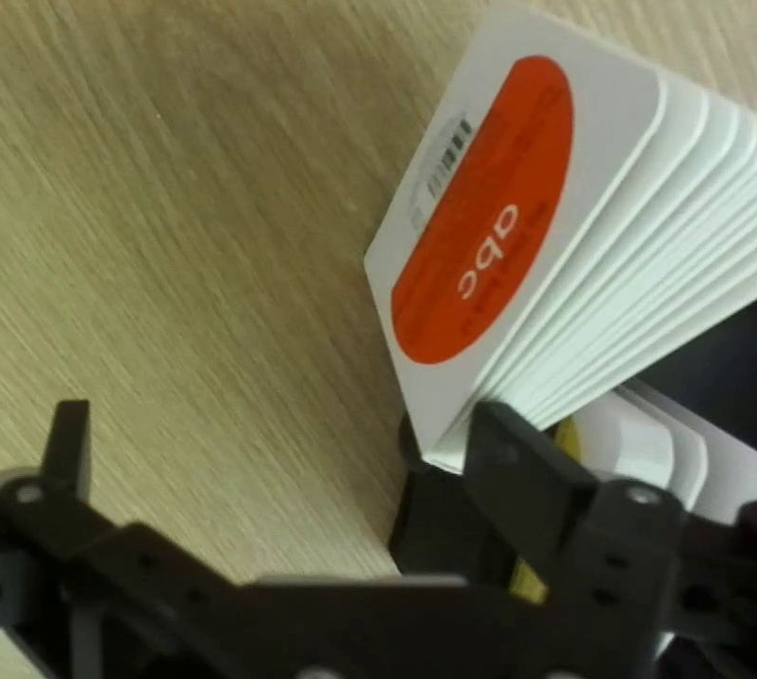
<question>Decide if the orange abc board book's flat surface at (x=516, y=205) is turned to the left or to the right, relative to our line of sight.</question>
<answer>To the left.</answer>
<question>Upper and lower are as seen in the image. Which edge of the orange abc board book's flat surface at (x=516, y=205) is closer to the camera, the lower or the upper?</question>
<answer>The lower edge.</answer>
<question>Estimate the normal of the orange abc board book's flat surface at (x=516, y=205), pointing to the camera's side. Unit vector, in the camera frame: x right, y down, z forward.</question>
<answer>x=-0.88, y=-0.21, z=-0.42</answer>
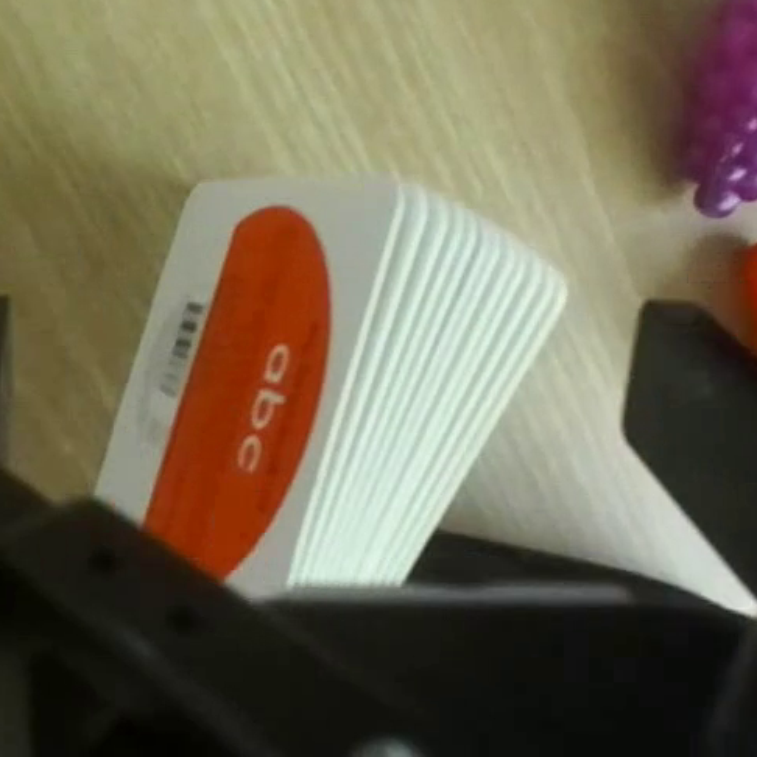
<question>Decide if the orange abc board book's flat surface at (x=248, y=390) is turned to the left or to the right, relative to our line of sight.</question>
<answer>To the left.</answer>
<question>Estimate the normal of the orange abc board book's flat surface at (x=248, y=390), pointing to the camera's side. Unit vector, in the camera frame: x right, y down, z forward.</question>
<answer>x=-0.80, y=-0.27, z=-0.53</answer>
